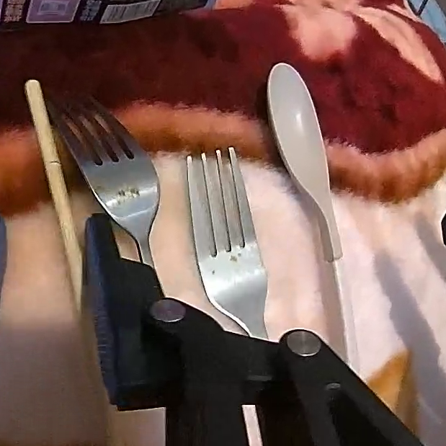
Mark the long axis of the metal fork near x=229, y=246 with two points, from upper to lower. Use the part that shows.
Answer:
x=204, y=150 and x=249, y=342
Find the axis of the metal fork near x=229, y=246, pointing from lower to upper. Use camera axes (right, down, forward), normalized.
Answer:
x=-0.26, y=-0.96, z=0.15
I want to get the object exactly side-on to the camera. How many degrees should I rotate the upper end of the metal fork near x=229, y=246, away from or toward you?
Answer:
Turn it toward me by 5 deg
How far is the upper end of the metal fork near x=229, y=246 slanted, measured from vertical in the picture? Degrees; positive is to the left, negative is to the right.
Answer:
13
